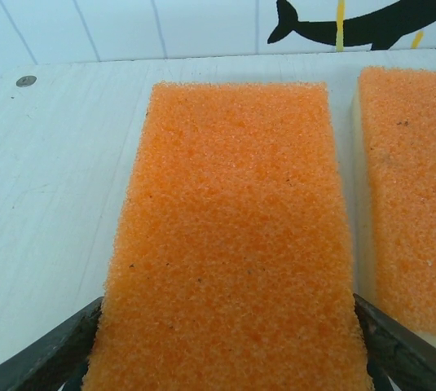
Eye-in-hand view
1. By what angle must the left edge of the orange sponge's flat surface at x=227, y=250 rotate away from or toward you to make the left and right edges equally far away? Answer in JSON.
{"turn": "toward", "degrees": 1}
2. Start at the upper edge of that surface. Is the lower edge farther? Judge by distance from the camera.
no
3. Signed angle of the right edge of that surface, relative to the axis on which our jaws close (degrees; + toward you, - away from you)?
1
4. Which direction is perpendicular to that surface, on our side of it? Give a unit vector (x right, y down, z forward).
(-0.04, -0.56, -0.83)
